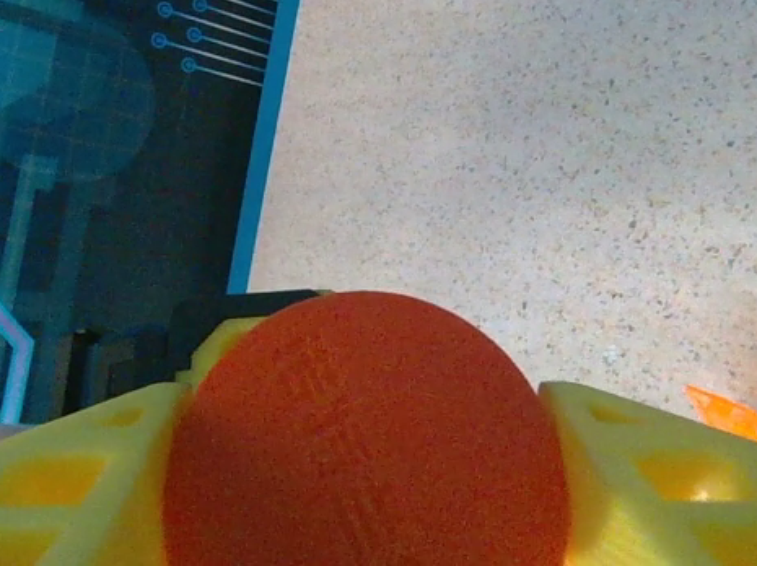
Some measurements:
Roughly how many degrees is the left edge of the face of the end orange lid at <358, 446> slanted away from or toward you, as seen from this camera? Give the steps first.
Normal (right, down, forward): x=0.03, y=-0.29, z=-0.96
Result: 0 degrees
